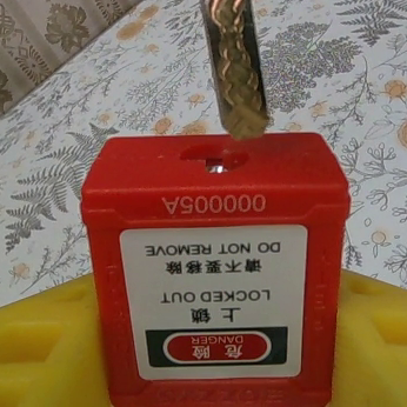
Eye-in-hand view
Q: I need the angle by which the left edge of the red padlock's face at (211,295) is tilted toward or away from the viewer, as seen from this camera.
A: 1° away
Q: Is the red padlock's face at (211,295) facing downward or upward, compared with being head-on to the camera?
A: down
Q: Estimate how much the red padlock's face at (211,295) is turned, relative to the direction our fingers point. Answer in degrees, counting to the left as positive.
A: 1
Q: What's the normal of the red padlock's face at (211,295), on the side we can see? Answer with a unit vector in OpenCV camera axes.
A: (-0.03, 0.48, -0.88)
